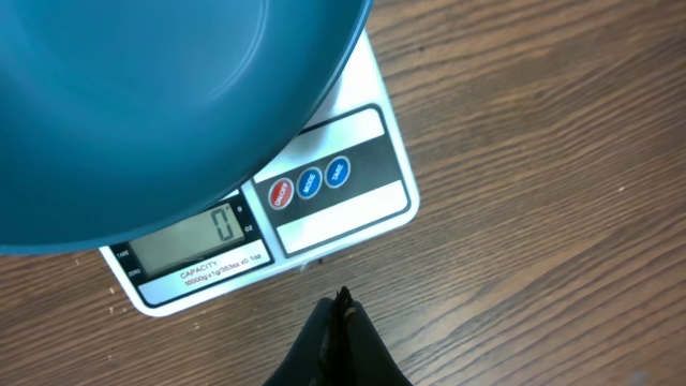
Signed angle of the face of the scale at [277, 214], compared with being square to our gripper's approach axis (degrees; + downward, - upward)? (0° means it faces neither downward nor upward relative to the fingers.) -14
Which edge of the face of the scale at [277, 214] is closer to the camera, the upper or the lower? Upper
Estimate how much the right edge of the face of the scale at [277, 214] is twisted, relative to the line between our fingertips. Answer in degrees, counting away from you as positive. 6
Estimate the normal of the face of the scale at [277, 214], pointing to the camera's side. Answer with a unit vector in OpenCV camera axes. [0.10, 0.21, -0.97]
